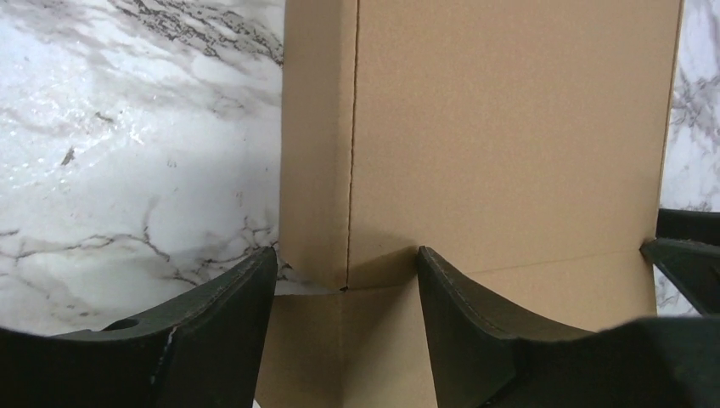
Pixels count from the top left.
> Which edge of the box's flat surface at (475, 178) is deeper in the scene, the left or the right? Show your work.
Normal (right, down, forward): (0.50, 0.06, -0.87)
Result: Right.
